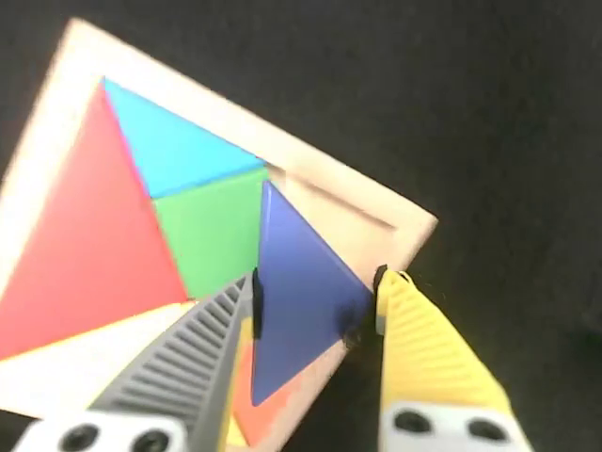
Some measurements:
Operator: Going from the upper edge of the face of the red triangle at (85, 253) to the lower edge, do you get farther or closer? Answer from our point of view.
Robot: farther
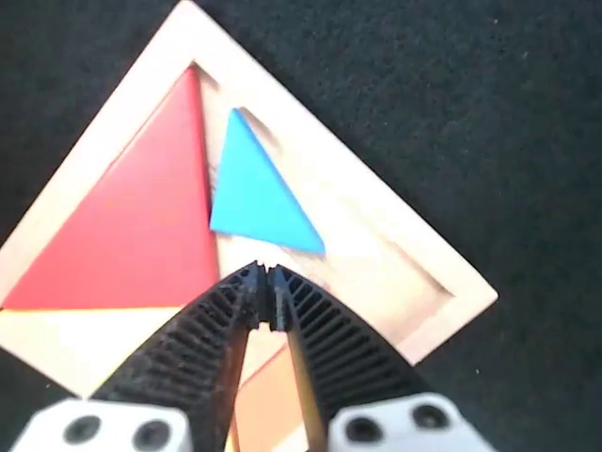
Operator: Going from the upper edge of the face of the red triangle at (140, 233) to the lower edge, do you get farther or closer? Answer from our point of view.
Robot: farther
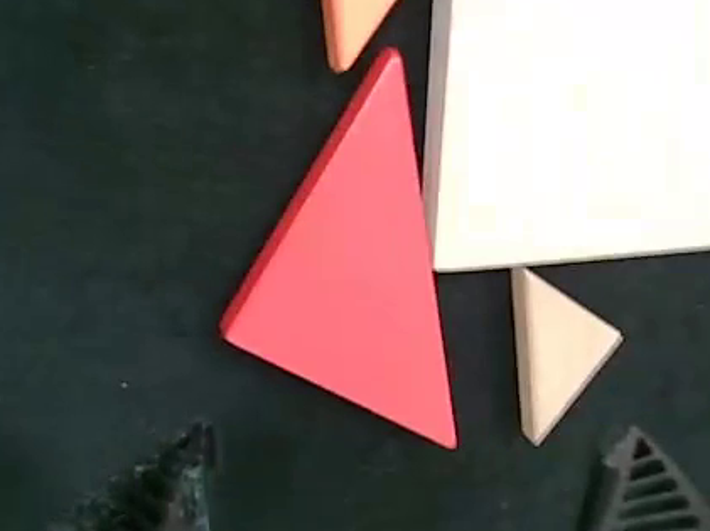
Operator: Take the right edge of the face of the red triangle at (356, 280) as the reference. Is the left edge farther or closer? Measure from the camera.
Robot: closer
